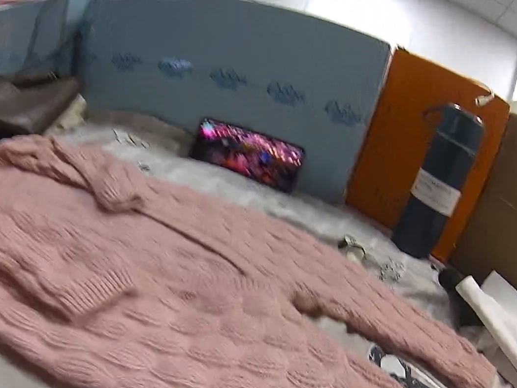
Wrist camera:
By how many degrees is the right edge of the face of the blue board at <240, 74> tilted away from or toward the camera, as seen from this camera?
toward by 13 degrees

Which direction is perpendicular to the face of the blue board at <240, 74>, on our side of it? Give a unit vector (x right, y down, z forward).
x=-0.19, y=0.23, z=-0.95

